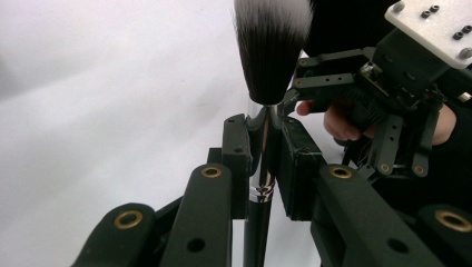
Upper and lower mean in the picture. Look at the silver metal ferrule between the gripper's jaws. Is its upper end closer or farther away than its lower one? closer
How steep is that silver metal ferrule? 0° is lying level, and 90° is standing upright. 42 deg
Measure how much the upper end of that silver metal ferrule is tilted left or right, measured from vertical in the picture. 2 deg right
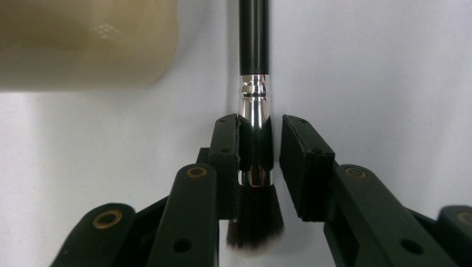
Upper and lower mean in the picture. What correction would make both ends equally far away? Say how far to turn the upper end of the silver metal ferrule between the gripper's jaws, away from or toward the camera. turn it 4 deg away from the camera
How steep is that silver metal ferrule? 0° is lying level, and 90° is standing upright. 6 deg
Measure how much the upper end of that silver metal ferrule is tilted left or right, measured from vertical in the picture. 0 deg
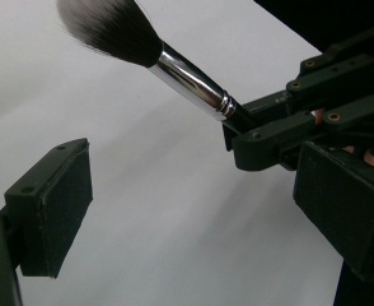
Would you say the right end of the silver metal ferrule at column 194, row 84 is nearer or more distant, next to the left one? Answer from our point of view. more distant
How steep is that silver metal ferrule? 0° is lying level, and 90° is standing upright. 24 deg
